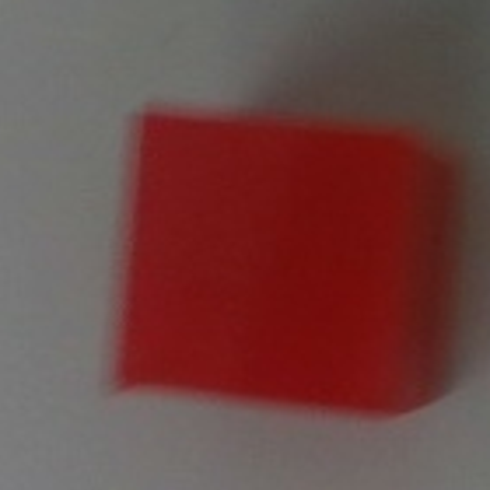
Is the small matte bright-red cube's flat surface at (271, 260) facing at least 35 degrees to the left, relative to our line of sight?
Nope.

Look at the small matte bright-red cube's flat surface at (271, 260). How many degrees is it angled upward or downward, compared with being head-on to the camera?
0 degrees.

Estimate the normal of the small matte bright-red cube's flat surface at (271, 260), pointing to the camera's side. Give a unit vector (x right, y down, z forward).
[-0.27, -0.01, -0.96]

